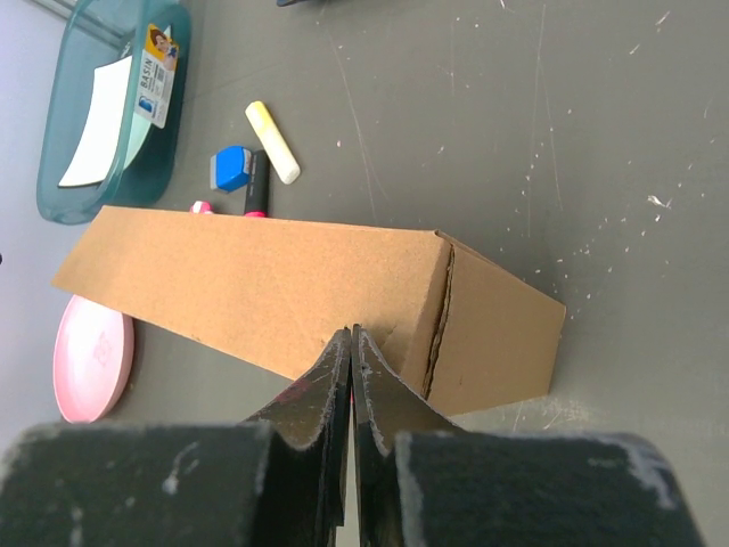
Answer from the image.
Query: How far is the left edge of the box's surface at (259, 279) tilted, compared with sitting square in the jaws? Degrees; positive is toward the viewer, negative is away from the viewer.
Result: -32
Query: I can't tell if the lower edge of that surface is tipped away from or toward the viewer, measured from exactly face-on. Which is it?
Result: Toward the viewer.
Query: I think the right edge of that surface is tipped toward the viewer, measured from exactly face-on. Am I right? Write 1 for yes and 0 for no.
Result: 1
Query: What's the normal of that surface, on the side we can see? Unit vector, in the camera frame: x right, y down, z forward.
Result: [-0.52, -0.34, -0.79]
